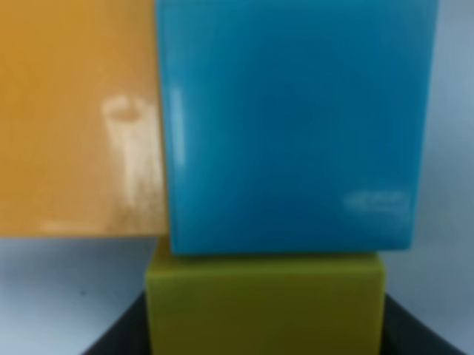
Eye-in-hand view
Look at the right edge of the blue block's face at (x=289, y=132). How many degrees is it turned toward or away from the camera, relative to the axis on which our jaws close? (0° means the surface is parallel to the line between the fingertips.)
0°

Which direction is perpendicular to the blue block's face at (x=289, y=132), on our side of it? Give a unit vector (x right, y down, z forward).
(0.00, 0.23, -0.97)

